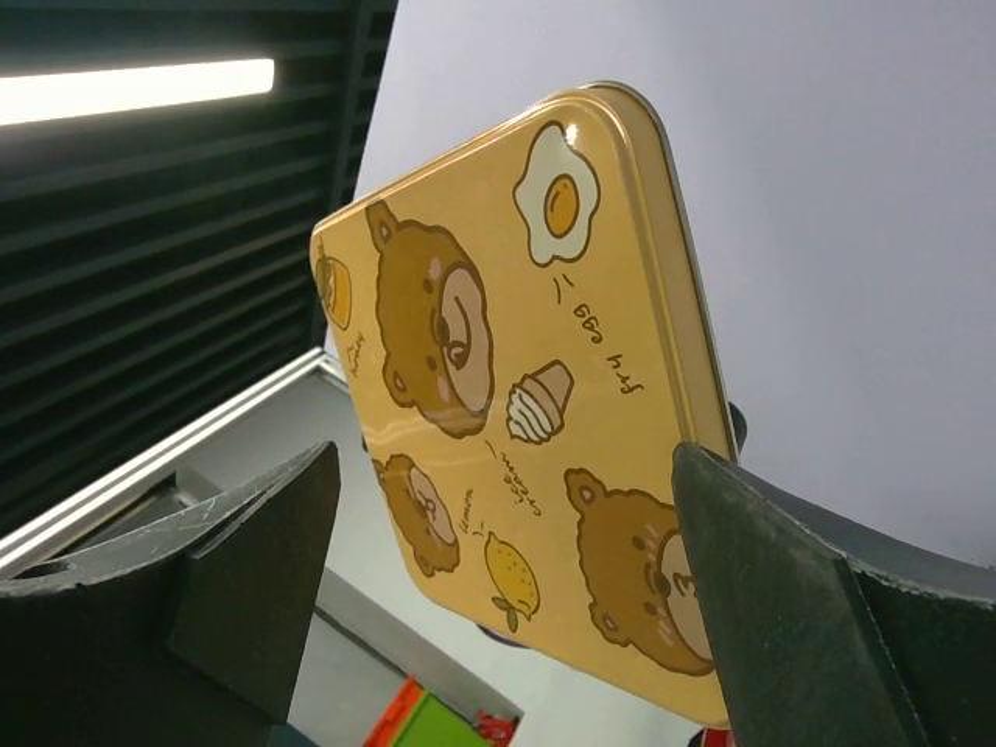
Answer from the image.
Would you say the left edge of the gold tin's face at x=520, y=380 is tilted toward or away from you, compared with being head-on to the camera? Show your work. Normal (right, down, forward): x=-0.73, y=0.30, z=-0.62
Result: Away.
